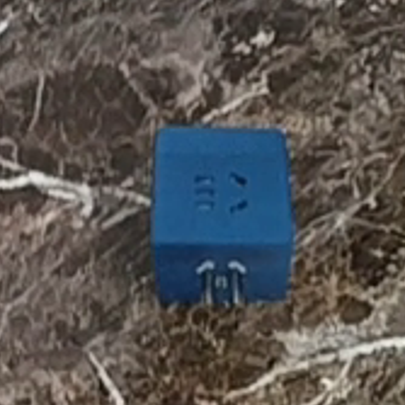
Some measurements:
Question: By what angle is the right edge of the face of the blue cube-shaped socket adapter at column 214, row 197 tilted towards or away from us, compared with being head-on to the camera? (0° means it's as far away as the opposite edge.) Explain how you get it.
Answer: Normal (right, down, forward): x=-0.03, y=-0.51, z=-0.86
Result: 1° towards us

